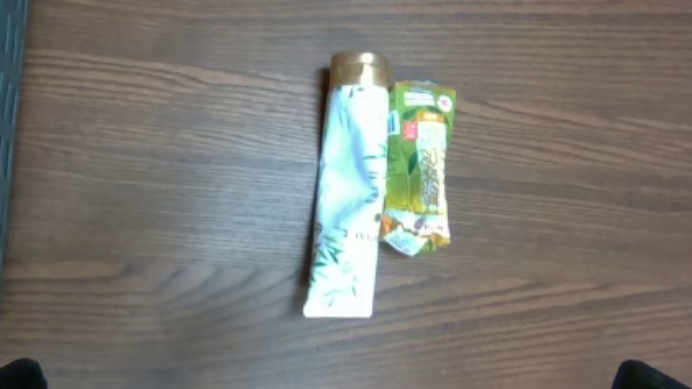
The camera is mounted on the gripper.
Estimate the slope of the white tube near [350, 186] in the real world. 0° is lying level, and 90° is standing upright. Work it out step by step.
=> Ends: lower [339, 319]; upper [362, 52]
Axis, upper to lower (right, down, forward): [-0.09, 0.99, -0.08]
Up: [0.26, -0.08, -0.96]
Result: 2 degrees
